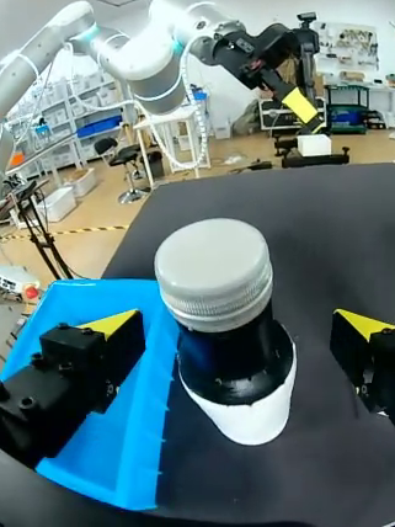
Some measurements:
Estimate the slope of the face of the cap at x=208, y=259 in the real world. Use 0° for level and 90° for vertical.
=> 3 degrees
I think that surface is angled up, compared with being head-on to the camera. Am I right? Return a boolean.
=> true
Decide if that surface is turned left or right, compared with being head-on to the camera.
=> left
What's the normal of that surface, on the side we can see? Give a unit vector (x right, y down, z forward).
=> (-0.20, -0.71, -0.67)
